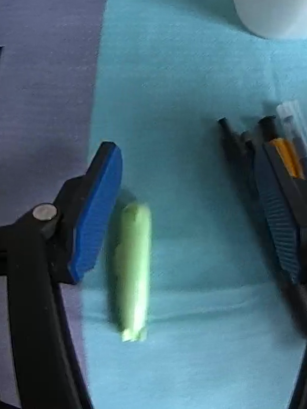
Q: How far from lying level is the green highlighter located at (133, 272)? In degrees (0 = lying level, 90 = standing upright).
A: 1°
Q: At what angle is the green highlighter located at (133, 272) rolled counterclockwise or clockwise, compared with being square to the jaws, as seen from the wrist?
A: 1° clockwise
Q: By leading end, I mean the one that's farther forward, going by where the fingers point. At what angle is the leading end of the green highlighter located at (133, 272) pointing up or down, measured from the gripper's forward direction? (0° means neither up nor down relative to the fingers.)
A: 47° up
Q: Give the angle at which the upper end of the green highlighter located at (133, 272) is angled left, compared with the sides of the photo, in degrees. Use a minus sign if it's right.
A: -1
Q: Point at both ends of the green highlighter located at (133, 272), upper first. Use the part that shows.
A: (135, 201) and (132, 342)
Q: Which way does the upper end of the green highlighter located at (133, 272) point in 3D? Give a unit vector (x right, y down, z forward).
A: [0.05, -1.00, 0.06]
